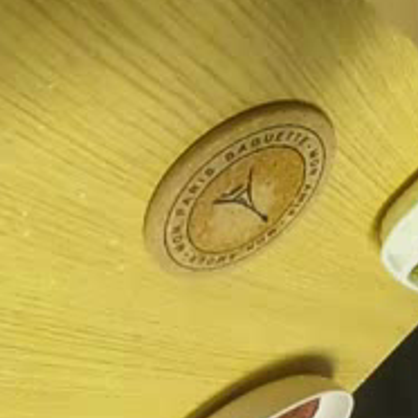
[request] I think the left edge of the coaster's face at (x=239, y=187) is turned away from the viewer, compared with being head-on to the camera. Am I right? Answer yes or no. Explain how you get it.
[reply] Normal (right, down, forward): (0.55, 0.56, -0.62)
Result: no
